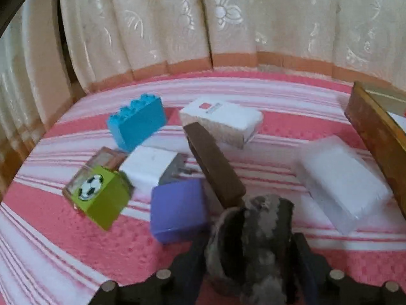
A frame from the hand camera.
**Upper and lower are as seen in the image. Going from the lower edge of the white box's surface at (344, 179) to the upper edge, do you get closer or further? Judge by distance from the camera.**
further

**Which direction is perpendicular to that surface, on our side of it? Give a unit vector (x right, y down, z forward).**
(-0.20, -0.75, -0.63)

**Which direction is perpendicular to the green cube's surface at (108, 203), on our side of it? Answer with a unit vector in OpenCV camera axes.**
(0.82, 0.24, -0.52)

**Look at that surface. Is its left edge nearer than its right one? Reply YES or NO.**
YES

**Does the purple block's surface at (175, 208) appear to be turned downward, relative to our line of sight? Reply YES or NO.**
NO

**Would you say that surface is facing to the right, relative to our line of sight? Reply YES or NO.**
NO

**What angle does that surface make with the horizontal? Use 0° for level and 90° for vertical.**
1°

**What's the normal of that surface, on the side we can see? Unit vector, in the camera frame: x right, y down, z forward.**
(-0.17, -0.74, -0.65)

